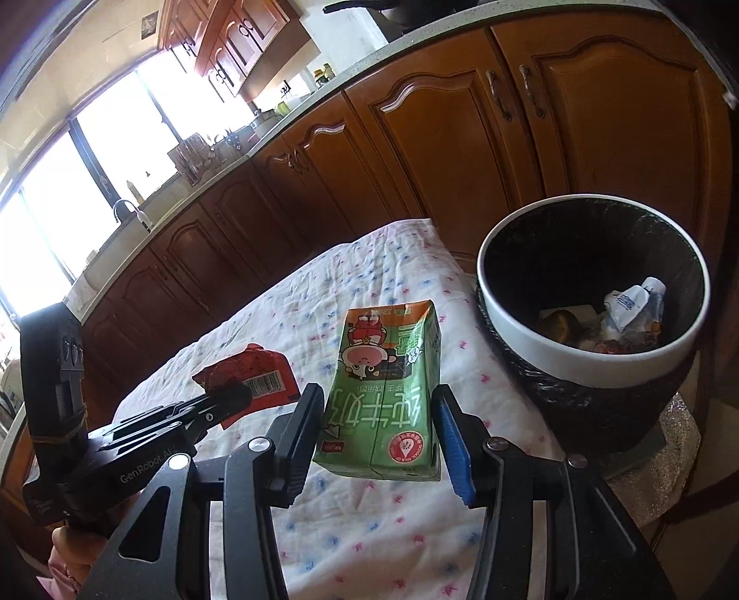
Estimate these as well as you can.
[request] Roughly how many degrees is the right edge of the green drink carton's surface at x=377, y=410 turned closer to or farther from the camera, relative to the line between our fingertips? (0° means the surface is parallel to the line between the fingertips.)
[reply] closer by 16°
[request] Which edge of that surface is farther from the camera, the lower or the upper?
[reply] upper
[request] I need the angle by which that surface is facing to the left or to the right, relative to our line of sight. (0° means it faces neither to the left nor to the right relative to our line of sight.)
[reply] left by 17°
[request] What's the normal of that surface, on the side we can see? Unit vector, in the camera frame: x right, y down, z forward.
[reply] (-0.29, -0.71, -0.64)
